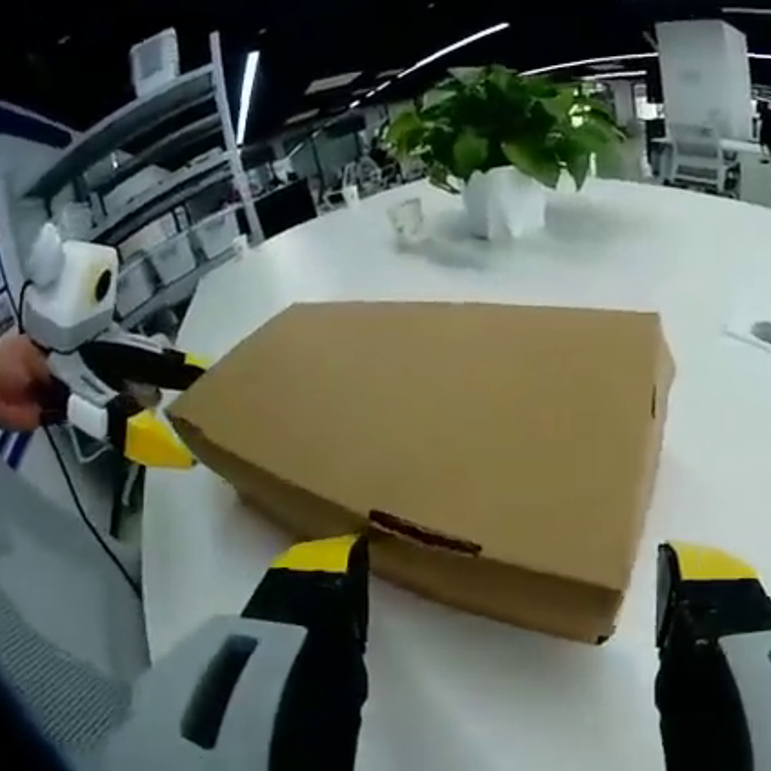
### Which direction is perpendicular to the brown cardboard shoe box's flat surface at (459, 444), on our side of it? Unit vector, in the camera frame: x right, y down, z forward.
[-0.32, -0.79, -0.53]

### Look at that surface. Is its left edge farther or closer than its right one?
farther

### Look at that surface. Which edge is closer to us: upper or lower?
lower

